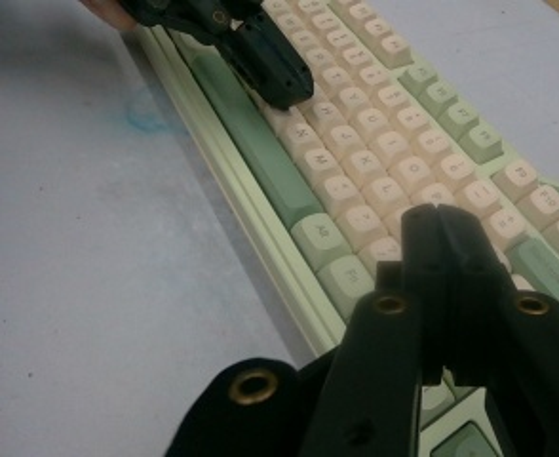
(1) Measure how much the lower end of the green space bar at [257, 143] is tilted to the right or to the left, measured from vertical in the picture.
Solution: right by 32 deg
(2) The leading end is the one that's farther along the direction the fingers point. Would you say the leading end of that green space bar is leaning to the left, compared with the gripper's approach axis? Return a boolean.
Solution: true
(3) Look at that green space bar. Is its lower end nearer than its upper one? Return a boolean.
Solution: true
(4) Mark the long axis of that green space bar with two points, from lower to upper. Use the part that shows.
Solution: [306, 220] and [201, 54]
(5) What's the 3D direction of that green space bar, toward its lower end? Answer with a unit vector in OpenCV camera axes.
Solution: (0.42, 0.73, -0.53)
